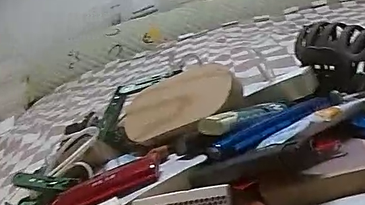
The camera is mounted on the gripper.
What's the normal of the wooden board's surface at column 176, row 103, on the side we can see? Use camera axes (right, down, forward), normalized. (-0.52, -0.36, -0.78)
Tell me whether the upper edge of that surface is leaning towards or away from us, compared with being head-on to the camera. Away.
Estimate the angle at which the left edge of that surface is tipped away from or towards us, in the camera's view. Away by 34°.
